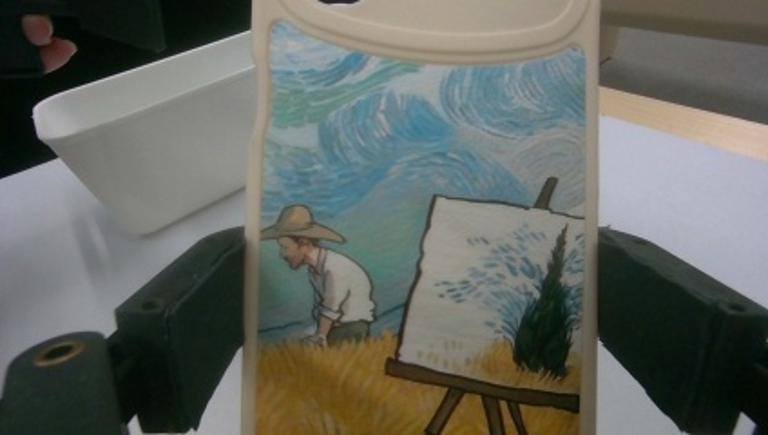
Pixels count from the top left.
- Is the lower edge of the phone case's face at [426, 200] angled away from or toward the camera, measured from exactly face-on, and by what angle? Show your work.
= Normal (right, down, forward): [0.00, -0.05, -1.00]
Result: 6 degrees toward
